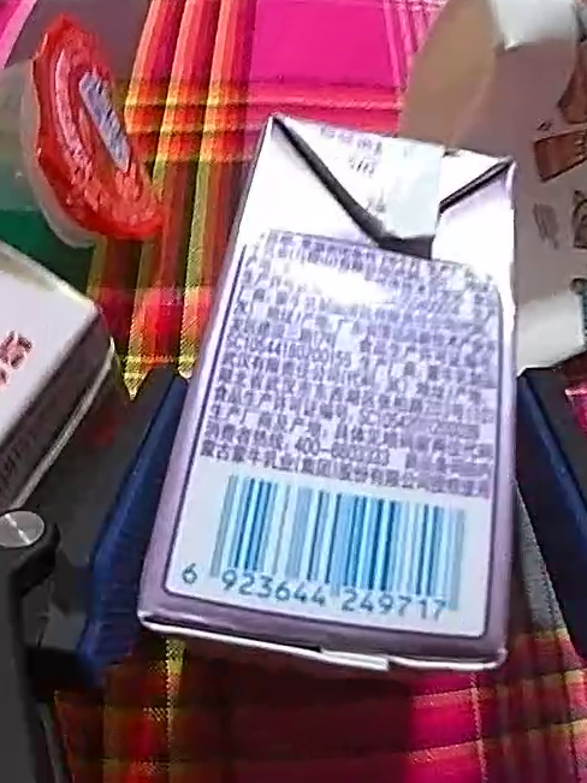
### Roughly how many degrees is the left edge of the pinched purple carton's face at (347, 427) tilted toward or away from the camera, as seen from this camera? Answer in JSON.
{"direction": "toward", "degrees": 5}

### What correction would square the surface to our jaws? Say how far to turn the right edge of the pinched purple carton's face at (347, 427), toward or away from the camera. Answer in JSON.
{"turn": "toward", "degrees": 5}

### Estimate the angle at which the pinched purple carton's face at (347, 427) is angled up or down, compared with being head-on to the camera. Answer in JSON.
{"direction": "up", "degrees": 20}

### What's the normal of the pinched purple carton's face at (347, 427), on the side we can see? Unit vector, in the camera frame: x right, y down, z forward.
x=0.02, y=-0.39, z=-0.92

